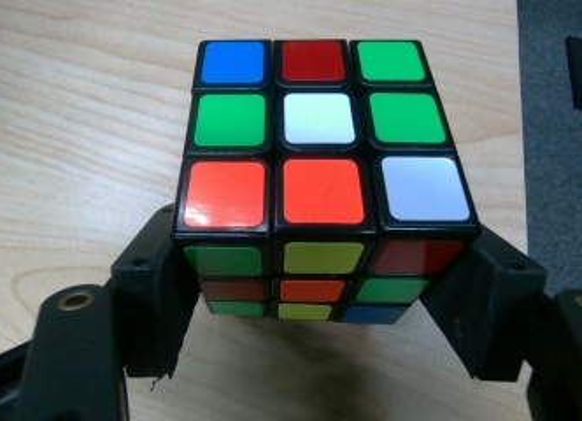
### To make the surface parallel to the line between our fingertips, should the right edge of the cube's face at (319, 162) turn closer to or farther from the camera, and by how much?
Turn it 2 deg farther from the camera.

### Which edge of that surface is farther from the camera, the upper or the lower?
Upper.

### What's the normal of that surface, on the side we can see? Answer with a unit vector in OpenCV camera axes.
[0.03, -0.47, -0.88]

